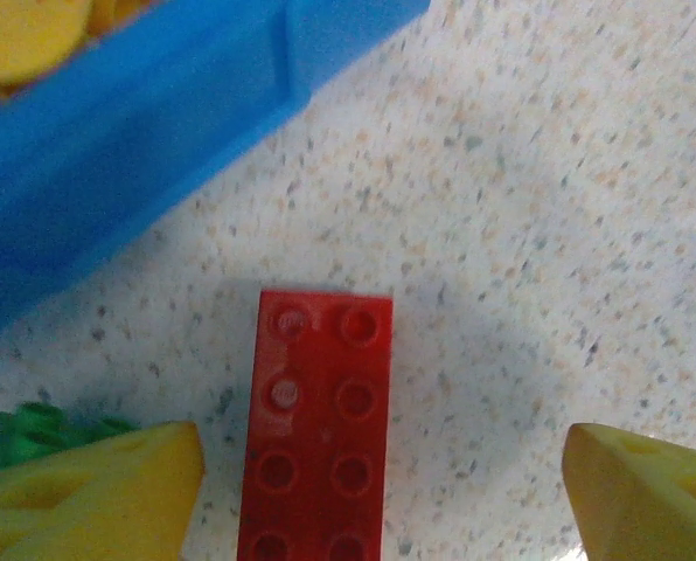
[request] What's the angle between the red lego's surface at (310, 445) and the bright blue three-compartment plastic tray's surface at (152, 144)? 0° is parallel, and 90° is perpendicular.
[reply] 89 degrees
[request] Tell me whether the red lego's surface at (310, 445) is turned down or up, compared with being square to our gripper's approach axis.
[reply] Up
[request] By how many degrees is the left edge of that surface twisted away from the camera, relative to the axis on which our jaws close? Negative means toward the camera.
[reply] -4
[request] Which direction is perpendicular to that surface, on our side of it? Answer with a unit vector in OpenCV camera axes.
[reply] x=-0.01, y=-0.13, z=-0.99
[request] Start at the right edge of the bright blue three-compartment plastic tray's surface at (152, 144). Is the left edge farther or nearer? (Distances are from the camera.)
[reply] Nearer
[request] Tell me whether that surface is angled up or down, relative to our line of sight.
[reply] Down
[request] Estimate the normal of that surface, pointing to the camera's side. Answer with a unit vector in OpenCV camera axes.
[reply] x=0.64, y=0.76, z=-0.13
